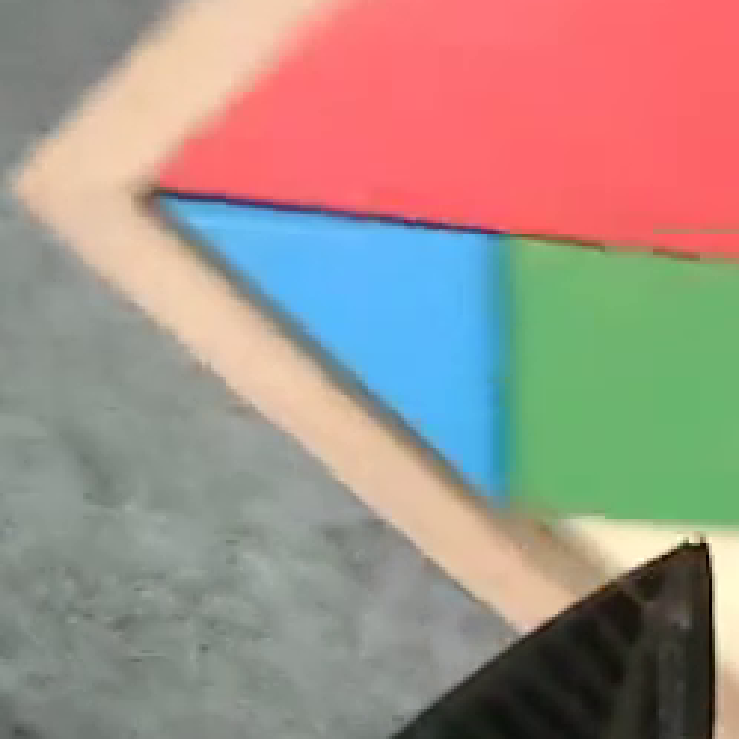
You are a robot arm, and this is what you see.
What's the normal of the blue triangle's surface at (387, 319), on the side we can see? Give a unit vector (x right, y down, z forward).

(-0.28, 0.53, -0.80)

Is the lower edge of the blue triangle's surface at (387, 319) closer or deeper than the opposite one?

Deeper.

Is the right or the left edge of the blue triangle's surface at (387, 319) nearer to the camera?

The right edge.

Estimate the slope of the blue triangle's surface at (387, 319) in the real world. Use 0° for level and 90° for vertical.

2 degrees.

